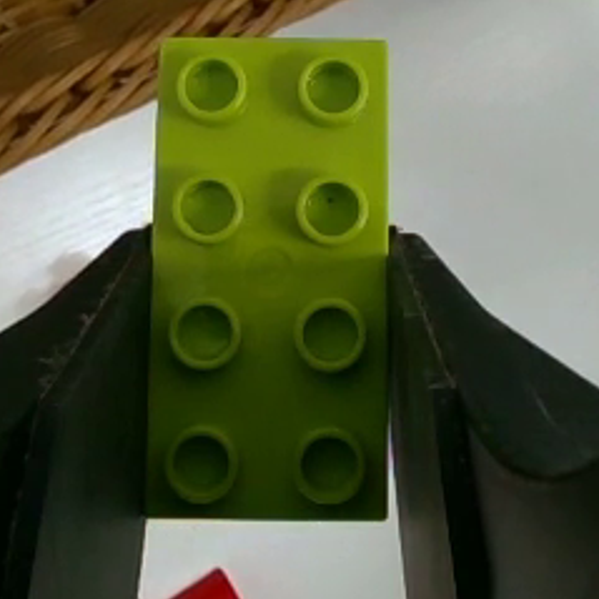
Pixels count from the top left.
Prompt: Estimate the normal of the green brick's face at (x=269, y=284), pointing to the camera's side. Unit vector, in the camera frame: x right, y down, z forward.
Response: x=0.02, y=-0.01, z=-1.00

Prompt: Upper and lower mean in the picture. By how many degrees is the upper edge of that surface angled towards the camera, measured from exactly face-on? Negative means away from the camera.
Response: -1

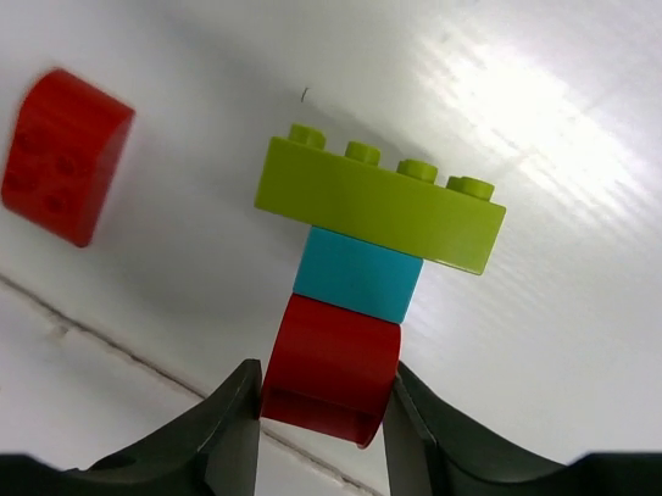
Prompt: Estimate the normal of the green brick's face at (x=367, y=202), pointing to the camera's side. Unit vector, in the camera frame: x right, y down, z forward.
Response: x=-0.08, y=0.16, z=-0.98

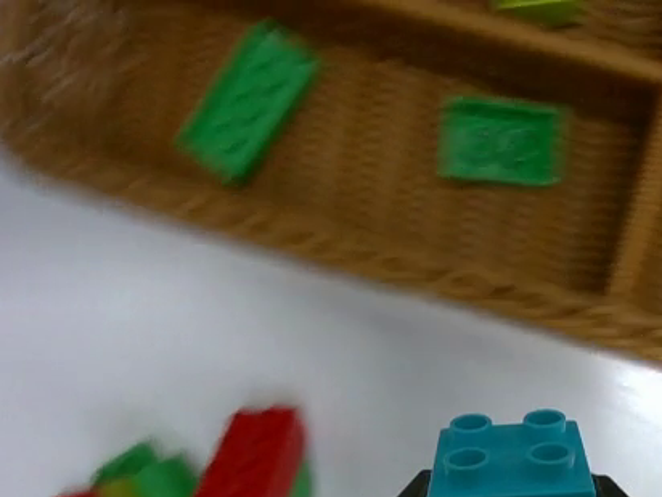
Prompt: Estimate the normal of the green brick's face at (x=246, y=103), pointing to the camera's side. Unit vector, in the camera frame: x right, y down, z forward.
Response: x=-0.30, y=-0.15, z=-0.94

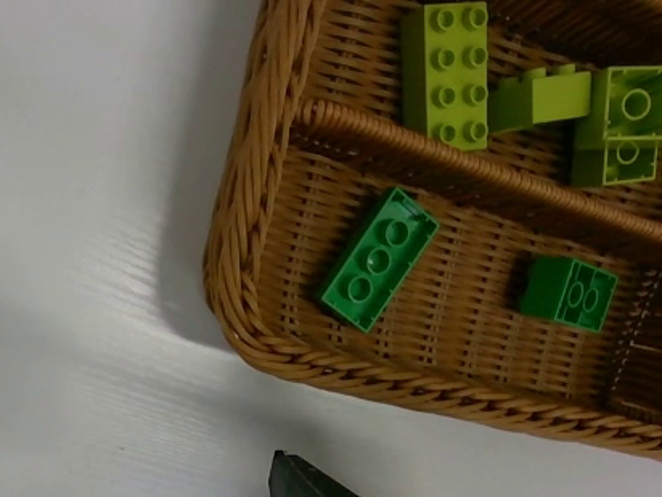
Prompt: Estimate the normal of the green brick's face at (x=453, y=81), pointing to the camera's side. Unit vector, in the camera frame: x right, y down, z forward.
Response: x=0.41, y=-0.03, z=-0.91

